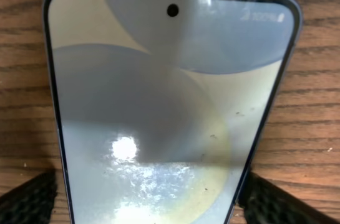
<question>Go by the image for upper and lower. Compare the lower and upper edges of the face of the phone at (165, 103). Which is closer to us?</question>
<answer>upper</answer>
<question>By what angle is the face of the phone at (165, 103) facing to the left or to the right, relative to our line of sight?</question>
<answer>5 degrees right</answer>
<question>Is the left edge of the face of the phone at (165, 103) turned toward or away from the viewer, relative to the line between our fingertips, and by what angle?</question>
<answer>2 degrees away</answer>
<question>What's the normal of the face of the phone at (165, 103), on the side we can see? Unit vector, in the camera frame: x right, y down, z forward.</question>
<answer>(0.10, 0.42, -0.90)</answer>
